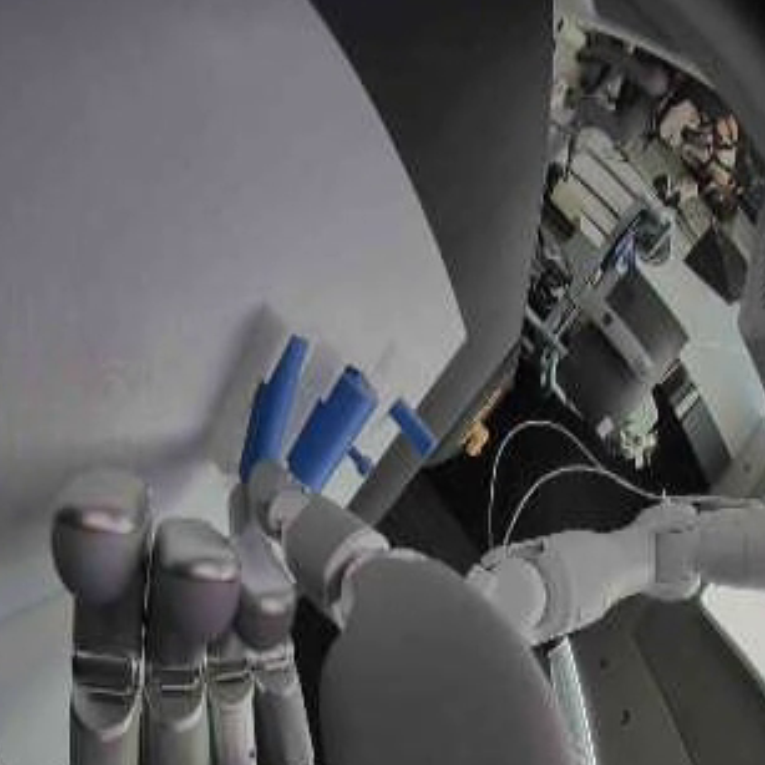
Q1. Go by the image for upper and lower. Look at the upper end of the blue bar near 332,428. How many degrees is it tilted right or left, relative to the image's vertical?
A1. Right by 35 degrees.

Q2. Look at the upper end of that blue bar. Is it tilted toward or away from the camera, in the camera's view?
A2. Toward the camera.

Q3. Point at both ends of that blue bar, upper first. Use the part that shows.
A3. 367,379 and 298,477

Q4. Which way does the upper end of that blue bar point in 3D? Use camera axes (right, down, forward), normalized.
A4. x=0.67, y=-0.73, z=-0.11

